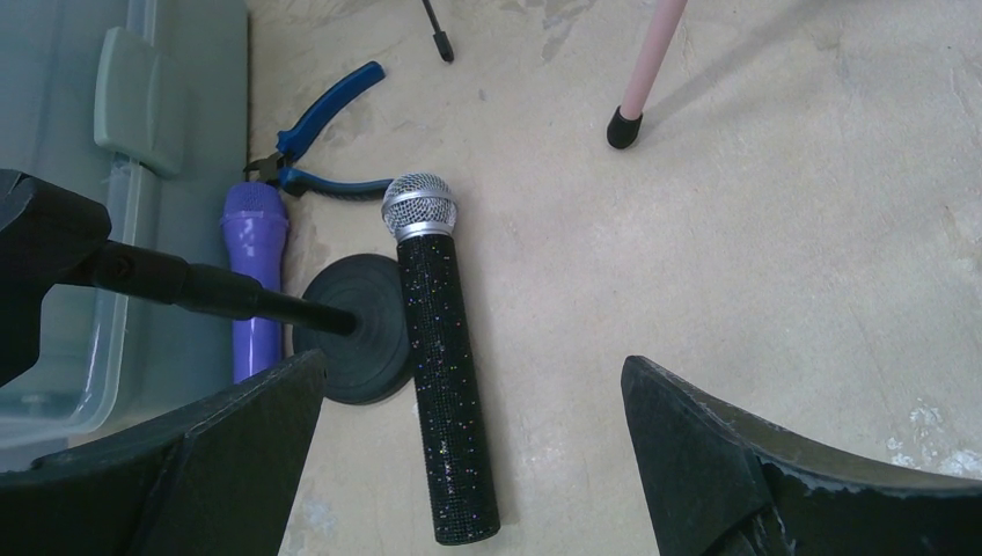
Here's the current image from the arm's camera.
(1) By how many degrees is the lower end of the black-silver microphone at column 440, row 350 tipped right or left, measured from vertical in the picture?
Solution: 8° right
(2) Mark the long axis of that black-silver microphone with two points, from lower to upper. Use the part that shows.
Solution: column 468, row 543 and column 416, row 173
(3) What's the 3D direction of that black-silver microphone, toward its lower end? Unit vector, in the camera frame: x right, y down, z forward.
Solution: (0.16, 0.96, -0.24)
